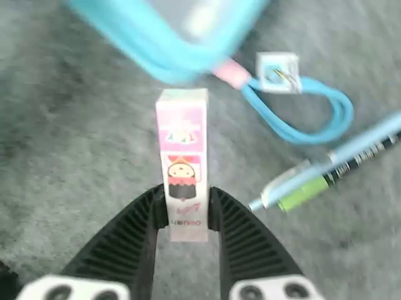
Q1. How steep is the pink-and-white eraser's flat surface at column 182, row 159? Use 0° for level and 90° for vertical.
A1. 17 degrees

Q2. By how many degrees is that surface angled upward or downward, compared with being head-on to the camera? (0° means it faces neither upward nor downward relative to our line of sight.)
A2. Down by 28 degrees

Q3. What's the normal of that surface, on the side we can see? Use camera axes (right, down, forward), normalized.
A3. [-0.06, 0.44, -0.90]

